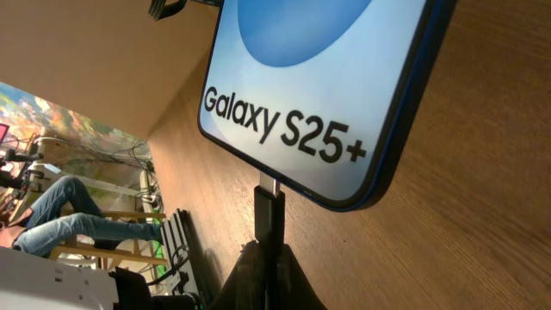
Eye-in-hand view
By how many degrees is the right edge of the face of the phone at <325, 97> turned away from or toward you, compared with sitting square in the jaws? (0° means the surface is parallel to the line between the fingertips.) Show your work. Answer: Normal (right, down, forward): (-0.70, -0.09, -0.71)
Line between the fingertips: (1.00, 0.01, 0.00)
Result: 44° toward me.
